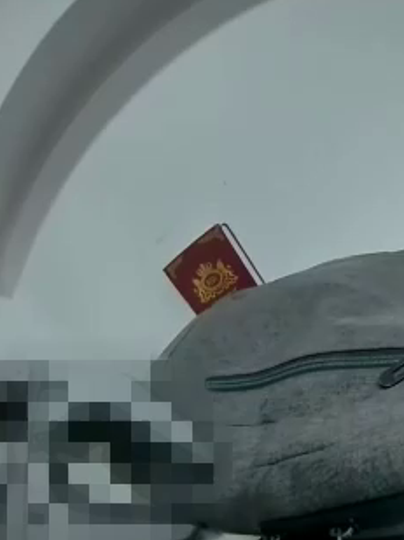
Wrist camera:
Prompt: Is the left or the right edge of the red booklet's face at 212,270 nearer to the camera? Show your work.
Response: Normal (right, down, forward): x=-0.43, y=0.22, z=-0.88
Result: Right

